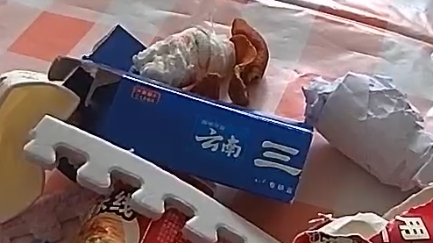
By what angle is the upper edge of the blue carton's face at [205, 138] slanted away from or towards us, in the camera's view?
Away from us by 18 degrees
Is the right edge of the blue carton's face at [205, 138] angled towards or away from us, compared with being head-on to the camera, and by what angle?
Away from us by 4 degrees
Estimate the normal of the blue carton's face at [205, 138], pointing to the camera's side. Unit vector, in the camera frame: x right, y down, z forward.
x=0.09, y=-0.34, z=-0.94
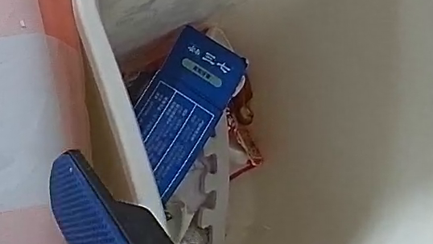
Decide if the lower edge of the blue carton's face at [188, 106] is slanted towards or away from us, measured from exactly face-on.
Towards us
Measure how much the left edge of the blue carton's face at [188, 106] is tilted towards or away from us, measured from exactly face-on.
Towards us by 5 degrees
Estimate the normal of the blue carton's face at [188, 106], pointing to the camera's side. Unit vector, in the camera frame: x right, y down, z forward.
x=0.13, y=-0.15, z=-0.98
